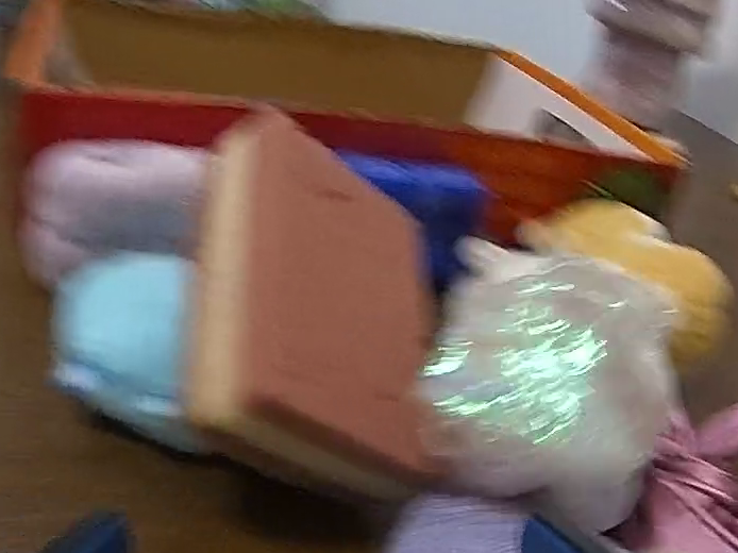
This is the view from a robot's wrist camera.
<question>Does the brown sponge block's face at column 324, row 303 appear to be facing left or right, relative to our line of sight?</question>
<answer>right</answer>
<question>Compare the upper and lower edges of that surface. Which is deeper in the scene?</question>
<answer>the upper edge</answer>
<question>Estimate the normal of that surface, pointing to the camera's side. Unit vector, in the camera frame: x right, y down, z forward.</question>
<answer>x=0.59, y=-0.54, z=-0.59</answer>
